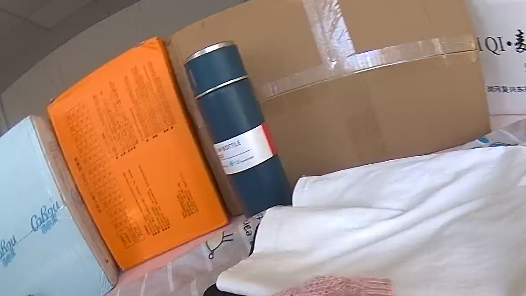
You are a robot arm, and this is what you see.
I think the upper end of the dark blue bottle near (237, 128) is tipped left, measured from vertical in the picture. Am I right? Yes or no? Yes.
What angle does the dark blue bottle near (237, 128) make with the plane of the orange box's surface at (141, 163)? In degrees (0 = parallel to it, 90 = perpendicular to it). 2 degrees.
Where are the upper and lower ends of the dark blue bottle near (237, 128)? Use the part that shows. (206, 47) and (271, 210)
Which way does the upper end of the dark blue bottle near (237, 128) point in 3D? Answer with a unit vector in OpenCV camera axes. (-0.37, -0.92, -0.16)
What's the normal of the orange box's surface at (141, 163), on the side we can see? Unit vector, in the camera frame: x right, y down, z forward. (-0.01, 0.14, -0.99)
